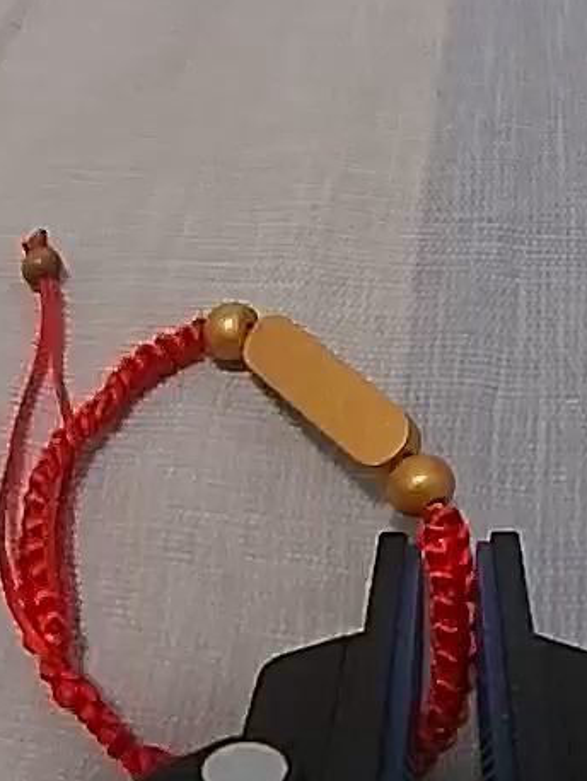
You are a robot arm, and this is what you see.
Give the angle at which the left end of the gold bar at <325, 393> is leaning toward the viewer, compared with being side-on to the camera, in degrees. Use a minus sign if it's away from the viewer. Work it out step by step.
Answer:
Ends: left <249, 328>; right <401, 457>
Axis, right to left (right, down, forward): x=-0.64, y=-0.56, z=0.53
Result: -31
